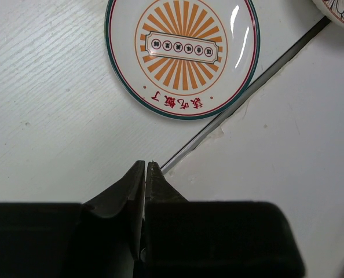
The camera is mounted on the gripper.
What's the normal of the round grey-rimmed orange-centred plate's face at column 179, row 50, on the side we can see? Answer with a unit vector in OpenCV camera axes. x=0.28, y=0.08, z=-0.96
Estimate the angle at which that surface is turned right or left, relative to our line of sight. Right by 19°.
